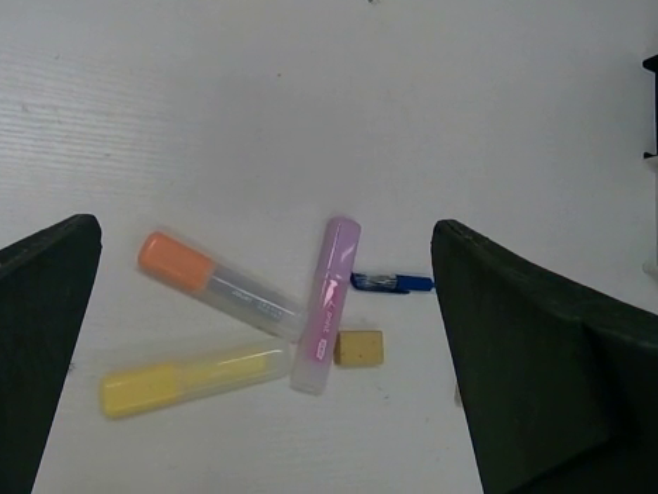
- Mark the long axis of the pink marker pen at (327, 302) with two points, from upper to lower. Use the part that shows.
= (346, 218) and (306, 392)
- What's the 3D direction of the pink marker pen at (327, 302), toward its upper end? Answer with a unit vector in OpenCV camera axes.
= [0.23, -0.95, 0.21]
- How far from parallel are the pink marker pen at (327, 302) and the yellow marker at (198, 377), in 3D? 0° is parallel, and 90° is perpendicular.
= 65 deg.
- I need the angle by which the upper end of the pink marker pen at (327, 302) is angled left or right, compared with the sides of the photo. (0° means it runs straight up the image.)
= 13 deg right.
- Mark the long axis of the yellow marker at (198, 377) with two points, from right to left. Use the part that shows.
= (289, 355) and (101, 400)
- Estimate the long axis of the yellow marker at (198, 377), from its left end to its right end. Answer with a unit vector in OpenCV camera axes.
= [0.85, -0.13, 0.51]
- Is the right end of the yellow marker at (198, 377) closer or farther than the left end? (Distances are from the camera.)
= Farther.
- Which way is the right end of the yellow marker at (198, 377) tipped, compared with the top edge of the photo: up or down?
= Up.
